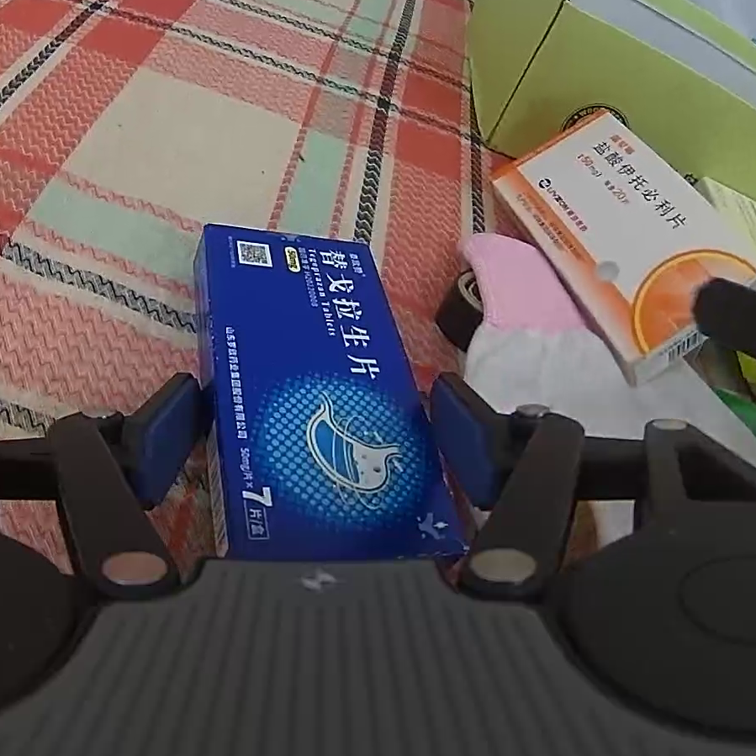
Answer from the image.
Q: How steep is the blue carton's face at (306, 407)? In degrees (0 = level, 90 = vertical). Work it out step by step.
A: Normal (right, down, forward): x=0.27, y=-0.61, z=-0.75
Up: x=0.37, y=-0.50, z=-0.78
Result: 9°
